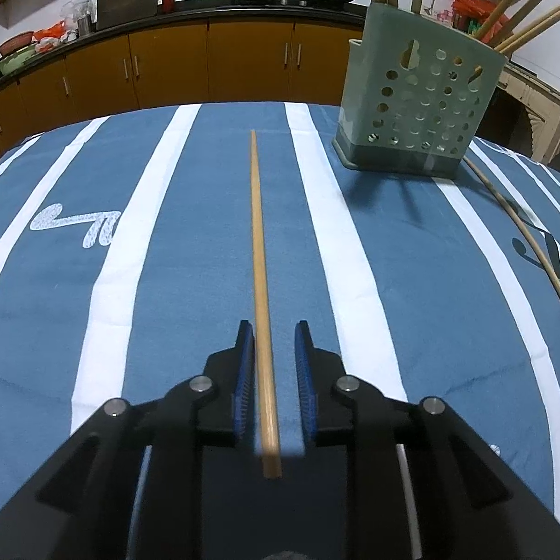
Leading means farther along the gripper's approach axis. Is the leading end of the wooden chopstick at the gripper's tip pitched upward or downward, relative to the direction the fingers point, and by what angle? Upward by 35°.
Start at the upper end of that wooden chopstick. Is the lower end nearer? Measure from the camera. Yep.
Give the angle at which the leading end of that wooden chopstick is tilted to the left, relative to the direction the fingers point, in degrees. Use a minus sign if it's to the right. 5
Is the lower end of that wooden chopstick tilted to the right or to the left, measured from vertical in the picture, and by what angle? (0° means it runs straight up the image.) To the right by 3°.
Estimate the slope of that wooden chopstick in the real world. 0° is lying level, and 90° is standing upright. 1°.
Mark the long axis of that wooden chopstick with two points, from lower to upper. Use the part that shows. x=273, y=478 and x=253, y=130
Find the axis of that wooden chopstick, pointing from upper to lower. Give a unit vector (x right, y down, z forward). (0.09, 0.81, -0.58)
